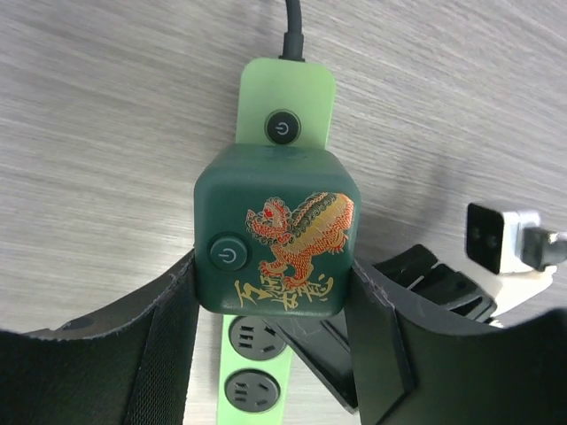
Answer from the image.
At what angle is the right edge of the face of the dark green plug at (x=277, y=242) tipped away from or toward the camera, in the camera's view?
0 deg
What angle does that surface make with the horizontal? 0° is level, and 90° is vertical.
16 deg
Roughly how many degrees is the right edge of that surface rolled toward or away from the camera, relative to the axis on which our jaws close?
0 deg
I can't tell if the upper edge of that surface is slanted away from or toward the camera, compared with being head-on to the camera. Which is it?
toward the camera
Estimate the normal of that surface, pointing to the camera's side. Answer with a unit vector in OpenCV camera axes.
x=0.01, y=0.24, z=-0.97
